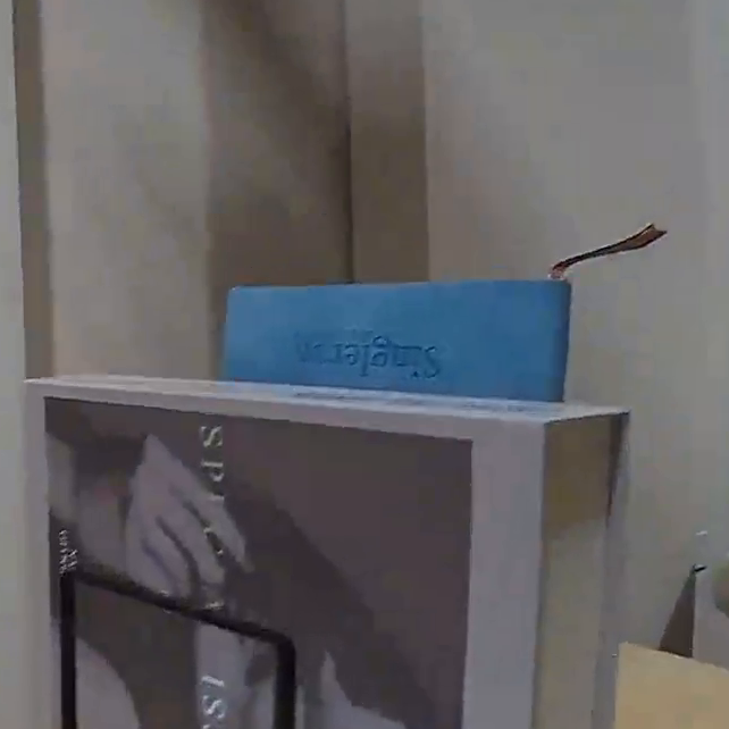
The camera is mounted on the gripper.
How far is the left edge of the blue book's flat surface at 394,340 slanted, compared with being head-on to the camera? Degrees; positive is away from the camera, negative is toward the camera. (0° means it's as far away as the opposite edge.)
35
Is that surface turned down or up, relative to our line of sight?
Up.
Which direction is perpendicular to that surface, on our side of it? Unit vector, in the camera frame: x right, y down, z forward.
(-0.59, -0.10, -0.80)
